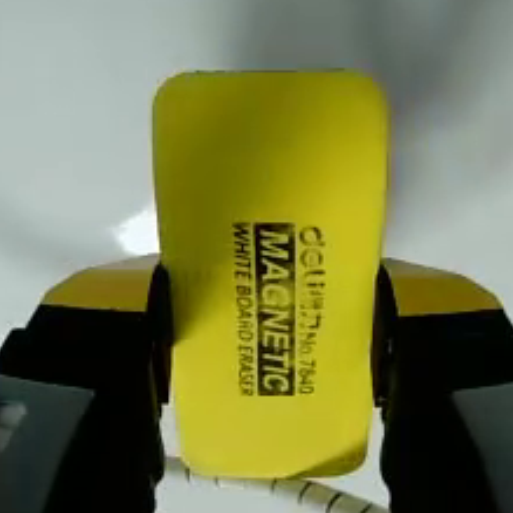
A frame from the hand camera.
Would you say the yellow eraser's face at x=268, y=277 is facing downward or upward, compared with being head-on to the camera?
down
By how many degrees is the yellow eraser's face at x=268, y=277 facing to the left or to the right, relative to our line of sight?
left by 1°
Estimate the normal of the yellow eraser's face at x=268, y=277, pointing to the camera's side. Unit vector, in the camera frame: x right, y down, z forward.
x=-0.04, y=0.34, z=-0.94
